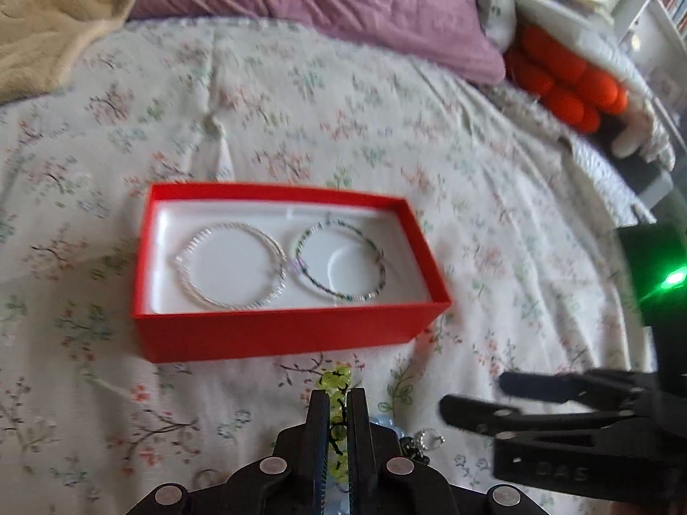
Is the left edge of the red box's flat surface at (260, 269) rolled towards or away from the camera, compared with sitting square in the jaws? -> Towards.
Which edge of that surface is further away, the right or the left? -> Right.
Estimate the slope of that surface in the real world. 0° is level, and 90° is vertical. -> 2 degrees.
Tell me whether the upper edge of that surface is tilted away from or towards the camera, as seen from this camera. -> Away.
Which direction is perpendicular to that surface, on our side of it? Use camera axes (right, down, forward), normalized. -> (0.35, -0.54, -0.76)
